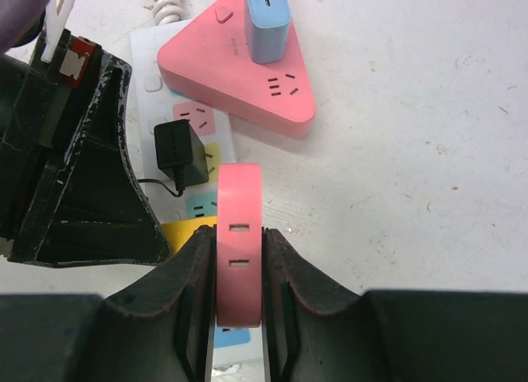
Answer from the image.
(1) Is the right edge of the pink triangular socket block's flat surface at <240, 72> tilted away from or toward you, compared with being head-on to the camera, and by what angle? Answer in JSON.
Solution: {"direction": "none", "degrees": 0}
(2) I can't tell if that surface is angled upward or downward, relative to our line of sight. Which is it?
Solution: Up
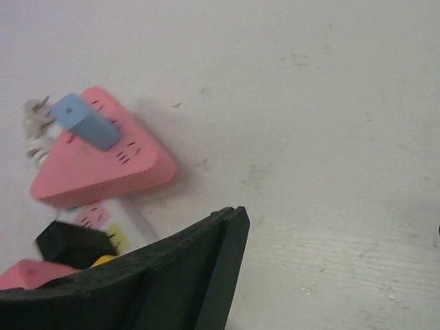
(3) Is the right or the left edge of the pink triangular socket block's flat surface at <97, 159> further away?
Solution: The left edge
